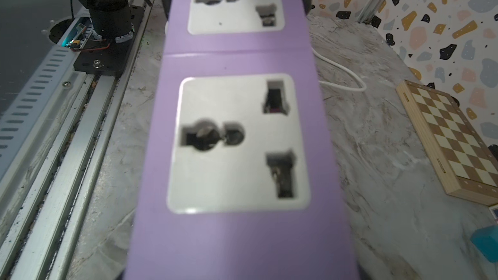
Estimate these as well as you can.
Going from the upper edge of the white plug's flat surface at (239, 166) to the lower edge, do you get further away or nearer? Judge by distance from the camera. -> nearer
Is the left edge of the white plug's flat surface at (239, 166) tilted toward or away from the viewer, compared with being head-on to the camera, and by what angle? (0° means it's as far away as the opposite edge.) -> away by 3°
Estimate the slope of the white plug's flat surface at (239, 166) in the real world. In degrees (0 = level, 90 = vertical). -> 21°
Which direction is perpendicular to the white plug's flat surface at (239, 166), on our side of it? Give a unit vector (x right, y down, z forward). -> (-0.02, -0.28, -0.96)
